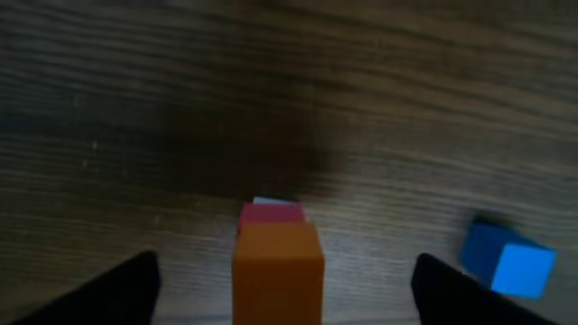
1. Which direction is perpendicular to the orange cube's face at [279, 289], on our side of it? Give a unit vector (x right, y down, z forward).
x=0.03, y=0.09, z=-1.00
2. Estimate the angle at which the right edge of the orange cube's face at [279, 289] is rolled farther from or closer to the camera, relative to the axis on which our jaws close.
Farther by 4°
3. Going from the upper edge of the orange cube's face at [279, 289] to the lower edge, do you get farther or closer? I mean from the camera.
Farther
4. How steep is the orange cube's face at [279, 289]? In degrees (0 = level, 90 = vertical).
5°
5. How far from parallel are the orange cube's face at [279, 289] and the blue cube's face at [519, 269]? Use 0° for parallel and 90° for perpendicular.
4°
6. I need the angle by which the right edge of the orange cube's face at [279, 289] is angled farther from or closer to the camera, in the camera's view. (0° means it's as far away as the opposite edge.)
0°
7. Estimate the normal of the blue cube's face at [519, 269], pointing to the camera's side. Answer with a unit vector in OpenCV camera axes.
x=0.01, y=0.15, z=-0.99
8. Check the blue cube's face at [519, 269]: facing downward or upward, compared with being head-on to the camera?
Down
